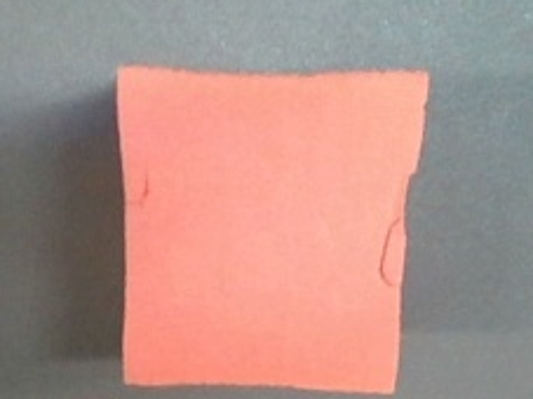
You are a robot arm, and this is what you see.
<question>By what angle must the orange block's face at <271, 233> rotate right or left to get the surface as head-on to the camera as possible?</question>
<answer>Turn it left by 2°.</answer>
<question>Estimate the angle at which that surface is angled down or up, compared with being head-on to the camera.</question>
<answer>Down by 5°.</answer>
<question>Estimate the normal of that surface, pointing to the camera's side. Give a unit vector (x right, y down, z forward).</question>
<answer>(0.03, 0.06, -1.00)</answer>
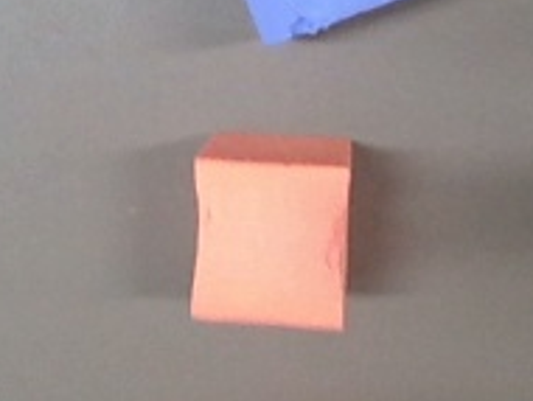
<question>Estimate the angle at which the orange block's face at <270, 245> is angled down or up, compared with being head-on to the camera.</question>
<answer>Down by 8°.</answer>
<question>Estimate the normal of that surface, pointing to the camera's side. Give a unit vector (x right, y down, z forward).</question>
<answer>(-0.09, 0.11, -0.99)</answer>
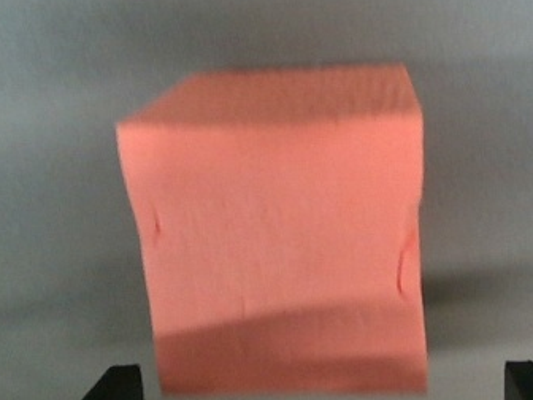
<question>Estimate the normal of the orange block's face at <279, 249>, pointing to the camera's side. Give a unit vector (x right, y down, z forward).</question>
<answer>(-0.16, 0.33, -0.93)</answer>
